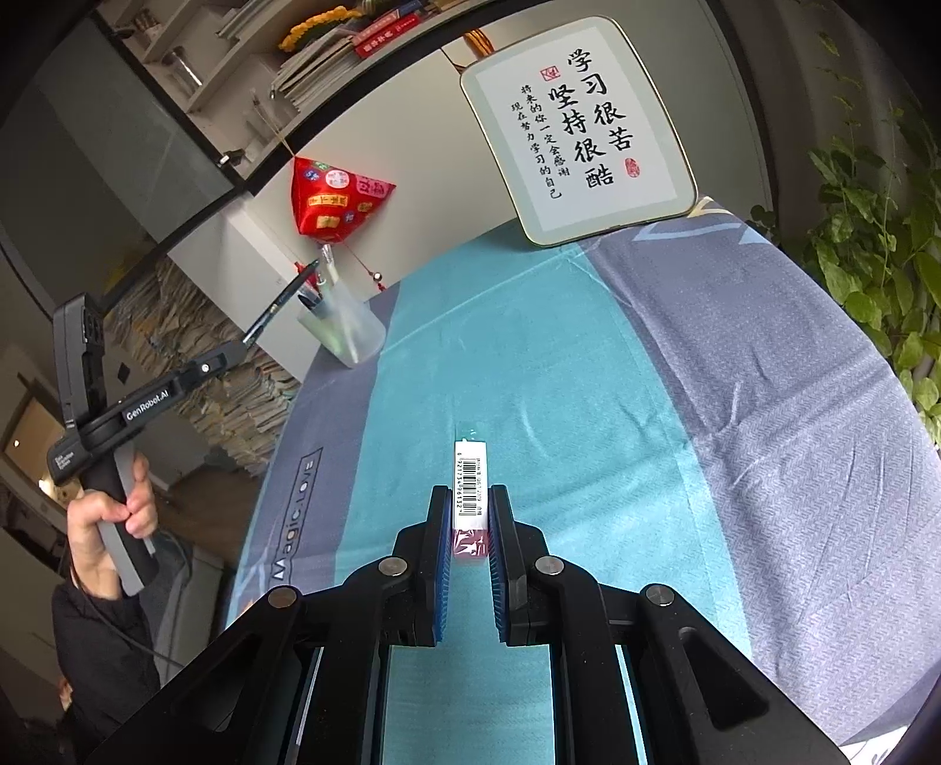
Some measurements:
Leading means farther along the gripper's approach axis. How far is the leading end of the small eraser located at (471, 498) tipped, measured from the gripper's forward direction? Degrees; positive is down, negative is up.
-42
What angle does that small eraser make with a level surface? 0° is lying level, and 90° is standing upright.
9°
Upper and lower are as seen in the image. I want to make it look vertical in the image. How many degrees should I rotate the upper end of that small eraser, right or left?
0°
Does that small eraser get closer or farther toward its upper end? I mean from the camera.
farther
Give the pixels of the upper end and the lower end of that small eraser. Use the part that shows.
(471, 438) and (471, 557)
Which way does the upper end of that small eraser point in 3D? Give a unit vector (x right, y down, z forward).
x=0.00, y=-0.81, z=0.58
